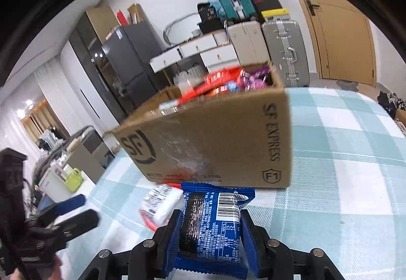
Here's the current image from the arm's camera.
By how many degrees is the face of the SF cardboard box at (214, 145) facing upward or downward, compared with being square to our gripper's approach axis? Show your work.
Normal (right, down, forward): (-0.35, 0.59, -0.72)
Fingers: (0.04, -0.03, 1.00)
Result: Down by 37 degrees
